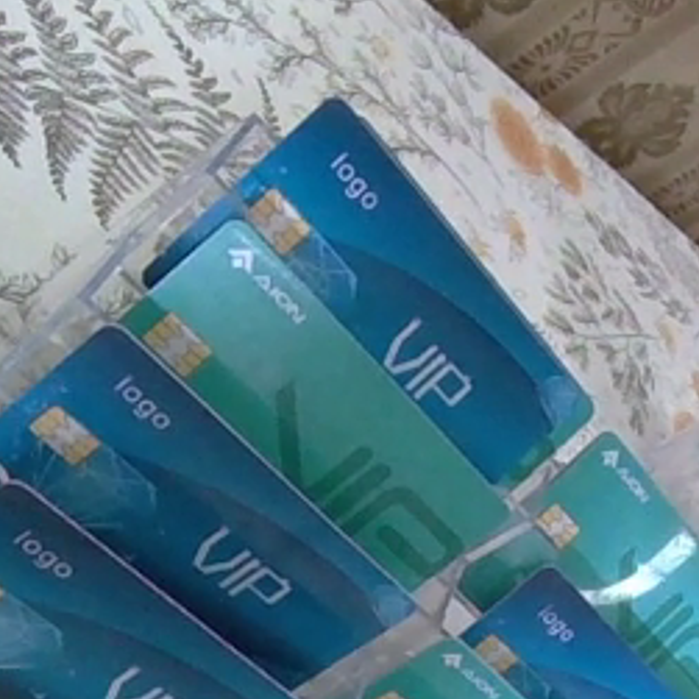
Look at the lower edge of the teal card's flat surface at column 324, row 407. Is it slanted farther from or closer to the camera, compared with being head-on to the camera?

Farther from the camera

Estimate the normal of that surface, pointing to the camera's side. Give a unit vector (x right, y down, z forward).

(0.05, 0.31, -0.95)

